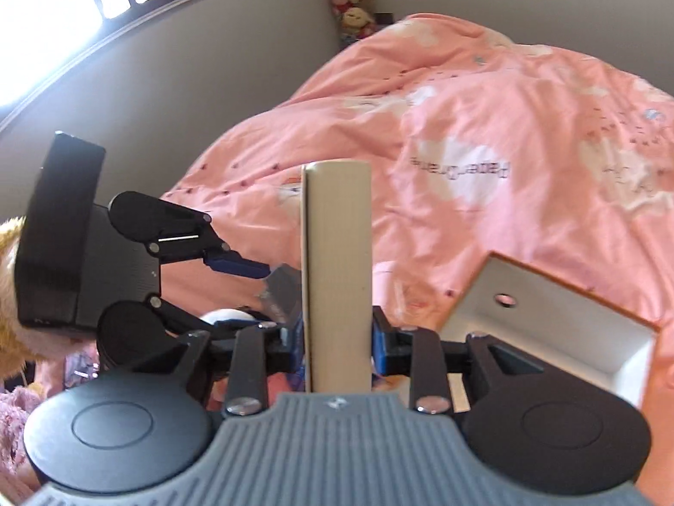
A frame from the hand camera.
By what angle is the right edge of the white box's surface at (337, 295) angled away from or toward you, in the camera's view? away from me by 1 degree
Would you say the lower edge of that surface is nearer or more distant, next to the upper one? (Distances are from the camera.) more distant
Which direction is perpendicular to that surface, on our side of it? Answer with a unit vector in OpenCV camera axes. (0.01, 0.07, -1.00)
